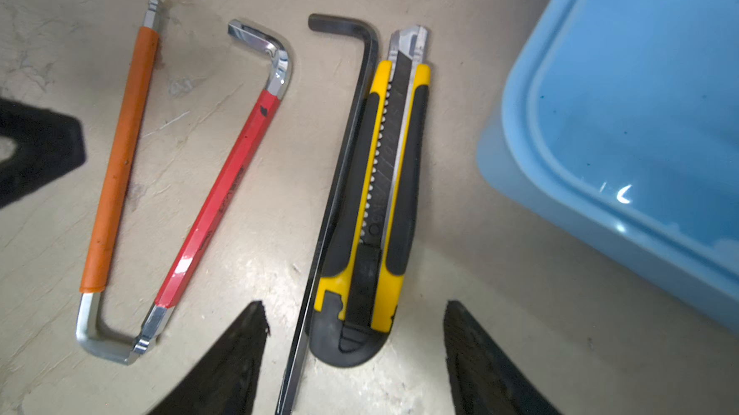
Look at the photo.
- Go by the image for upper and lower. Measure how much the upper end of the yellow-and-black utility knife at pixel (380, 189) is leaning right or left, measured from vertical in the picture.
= Right by 11 degrees
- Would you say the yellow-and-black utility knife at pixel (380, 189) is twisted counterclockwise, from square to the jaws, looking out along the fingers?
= No
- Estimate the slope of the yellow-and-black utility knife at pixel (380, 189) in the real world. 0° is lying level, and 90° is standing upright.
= 3 degrees
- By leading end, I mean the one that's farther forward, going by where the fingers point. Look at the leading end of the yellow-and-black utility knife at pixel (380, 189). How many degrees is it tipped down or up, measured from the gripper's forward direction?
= Up by 53 degrees
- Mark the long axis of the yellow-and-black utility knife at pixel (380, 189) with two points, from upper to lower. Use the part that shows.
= (413, 24) and (343, 368)
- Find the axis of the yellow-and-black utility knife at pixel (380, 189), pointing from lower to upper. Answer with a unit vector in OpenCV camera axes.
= [0.22, -0.98, 0.03]
